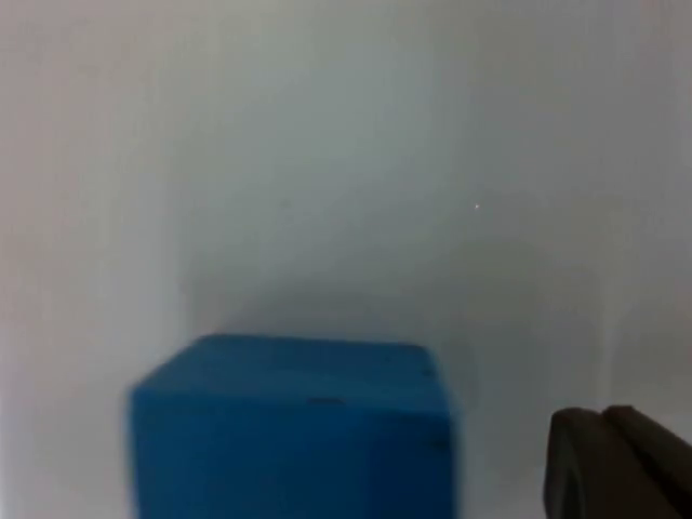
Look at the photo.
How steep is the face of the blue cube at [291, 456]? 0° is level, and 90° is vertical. 2 degrees
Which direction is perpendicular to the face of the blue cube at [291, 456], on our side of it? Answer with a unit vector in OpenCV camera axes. [-0.03, 0.03, -1.00]
